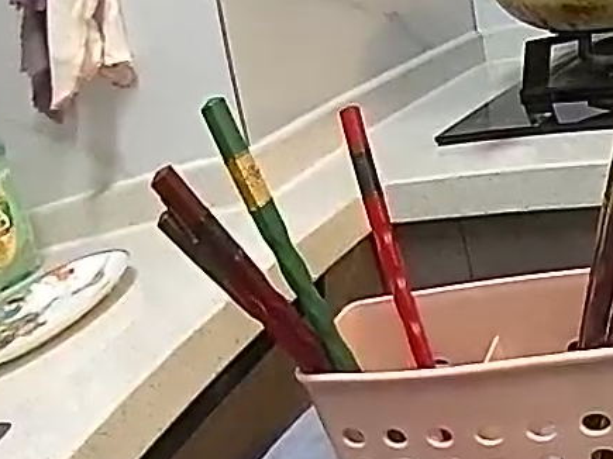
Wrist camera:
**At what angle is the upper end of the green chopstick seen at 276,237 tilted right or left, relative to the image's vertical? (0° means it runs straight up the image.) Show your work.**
Ends: upper 211,98; lower 350,374
Result: Left by 27 deg

